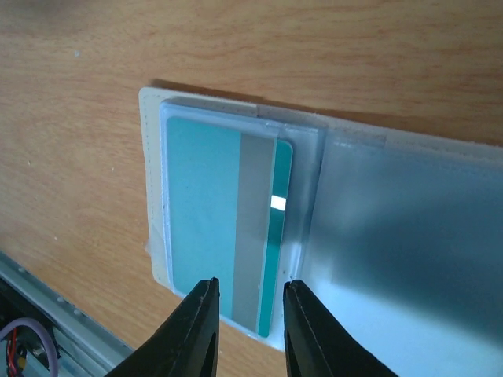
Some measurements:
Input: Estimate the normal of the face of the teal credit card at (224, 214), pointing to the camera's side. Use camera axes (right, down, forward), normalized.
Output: x=-0.56, y=0.29, z=-0.77
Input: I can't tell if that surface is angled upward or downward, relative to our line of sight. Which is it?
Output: down
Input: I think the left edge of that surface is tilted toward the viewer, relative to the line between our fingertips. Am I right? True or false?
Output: false
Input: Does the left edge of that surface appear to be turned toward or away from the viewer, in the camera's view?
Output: away
